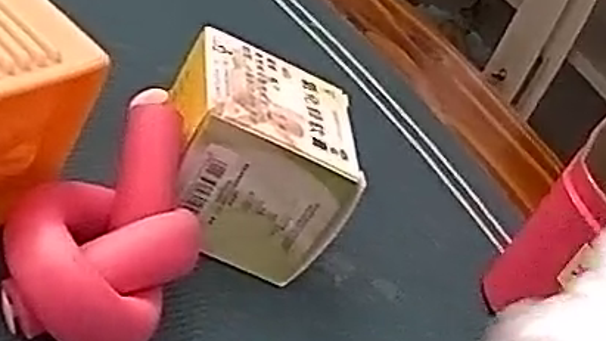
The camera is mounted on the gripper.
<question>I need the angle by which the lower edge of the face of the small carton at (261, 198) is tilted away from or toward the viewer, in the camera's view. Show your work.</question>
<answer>Normal (right, down, forward): [0.10, 0.60, -0.80]
Result: 38 degrees away</answer>
